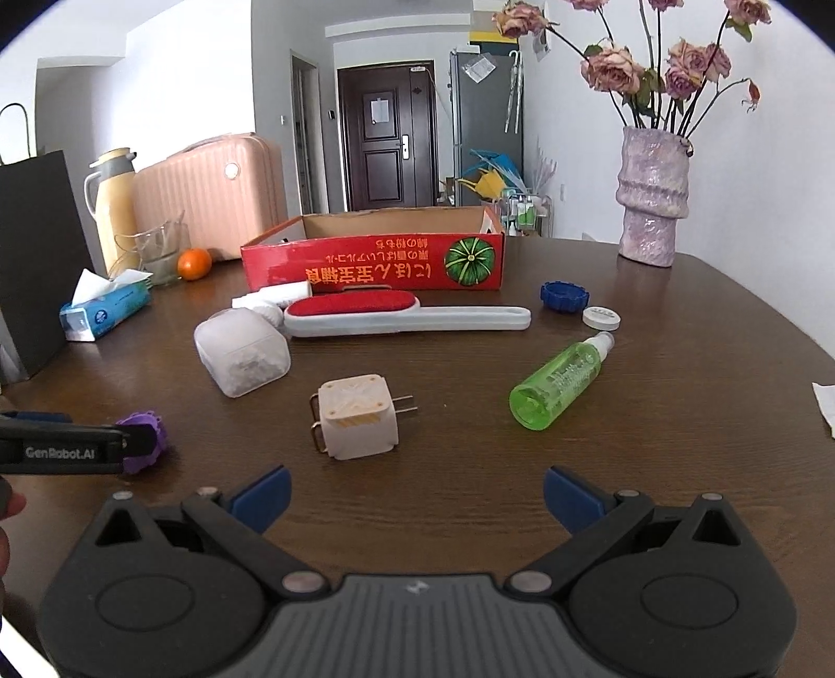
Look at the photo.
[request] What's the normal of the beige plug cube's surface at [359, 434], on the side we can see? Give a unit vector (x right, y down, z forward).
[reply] [0.25, 0.42, -0.87]
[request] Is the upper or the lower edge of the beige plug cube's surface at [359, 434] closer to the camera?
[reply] The upper edge.
